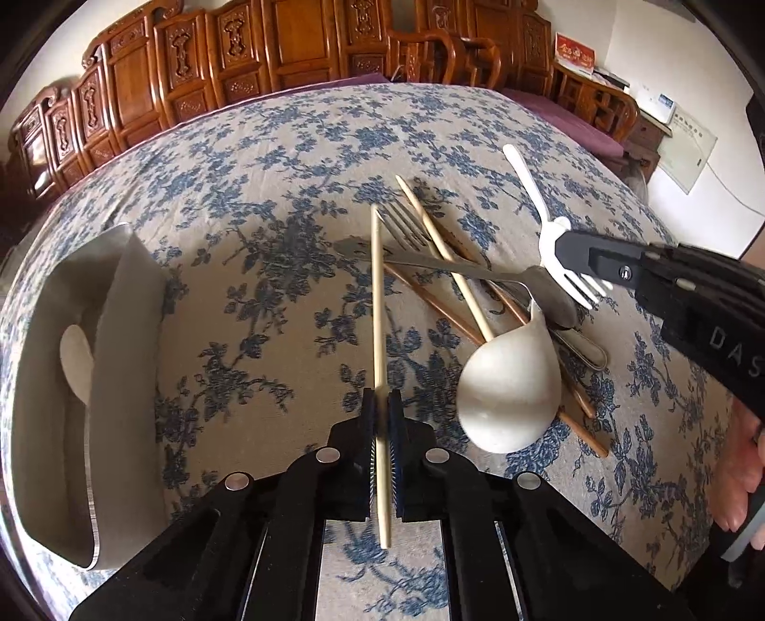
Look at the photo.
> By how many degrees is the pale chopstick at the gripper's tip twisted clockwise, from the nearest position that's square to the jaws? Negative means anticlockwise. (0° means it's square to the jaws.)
-2
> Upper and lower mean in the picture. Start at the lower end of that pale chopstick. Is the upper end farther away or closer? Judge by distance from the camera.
Farther away
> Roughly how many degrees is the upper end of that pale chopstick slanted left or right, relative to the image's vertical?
Left by 2 degrees
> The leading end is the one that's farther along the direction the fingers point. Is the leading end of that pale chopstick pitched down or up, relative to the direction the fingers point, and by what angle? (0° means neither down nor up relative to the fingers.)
Up by 46 degrees
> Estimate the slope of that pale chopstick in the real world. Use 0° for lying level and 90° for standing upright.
1 degree
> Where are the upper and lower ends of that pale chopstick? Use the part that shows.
x=376, y=204 and x=385, y=548
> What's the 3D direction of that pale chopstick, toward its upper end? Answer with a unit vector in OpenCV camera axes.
(-0.03, -0.85, 0.53)
